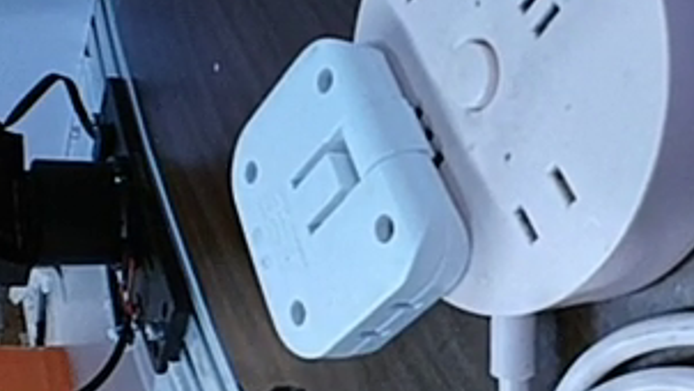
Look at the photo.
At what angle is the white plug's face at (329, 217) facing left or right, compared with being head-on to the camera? left by 52°
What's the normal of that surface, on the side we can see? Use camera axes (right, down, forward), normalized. [-0.77, -0.08, -0.63]
